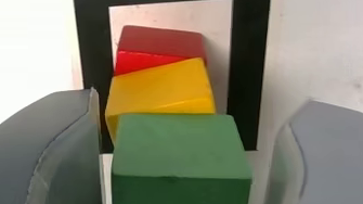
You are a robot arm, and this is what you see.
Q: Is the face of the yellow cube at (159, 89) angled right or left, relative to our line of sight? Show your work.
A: Normal (right, down, forward): [-0.15, -0.87, -0.47]
Result: left
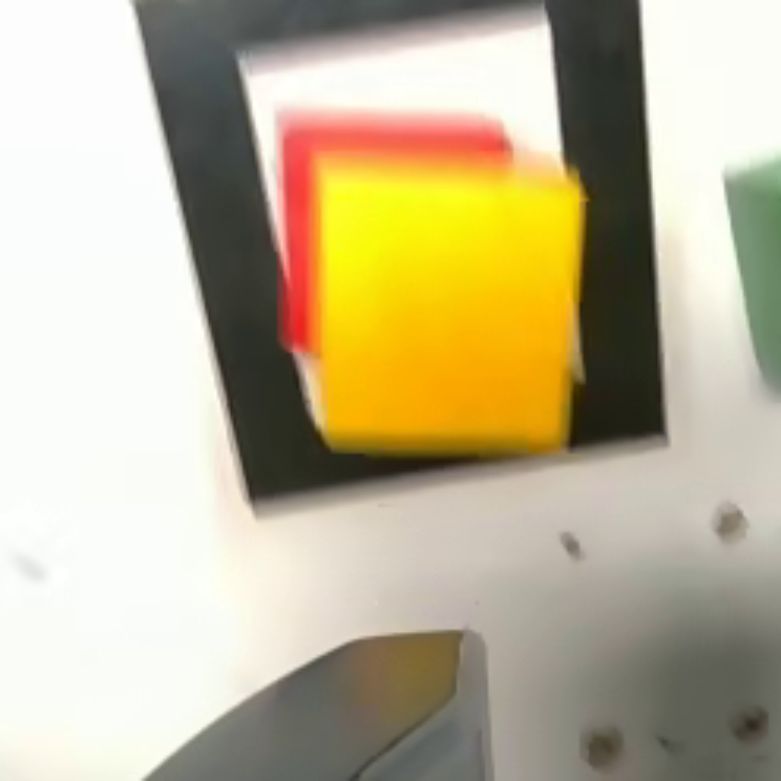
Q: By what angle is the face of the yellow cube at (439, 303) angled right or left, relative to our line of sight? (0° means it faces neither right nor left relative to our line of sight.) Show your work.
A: Normal (right, down, forward): [0.05, 0.22, -0.97]
Result: 5° right
